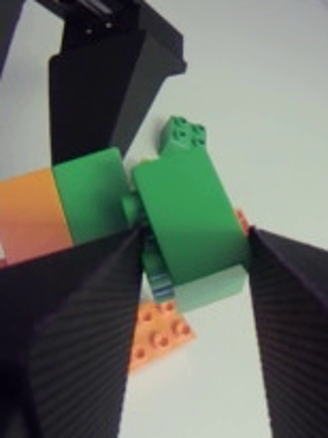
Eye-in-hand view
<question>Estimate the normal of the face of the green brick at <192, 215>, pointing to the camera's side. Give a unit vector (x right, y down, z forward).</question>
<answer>[-0.03, -0.30, -0.95]</answer>
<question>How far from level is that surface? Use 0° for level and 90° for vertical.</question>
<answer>33°</answer>
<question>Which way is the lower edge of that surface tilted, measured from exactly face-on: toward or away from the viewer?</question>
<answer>Toward the viewer</answer>
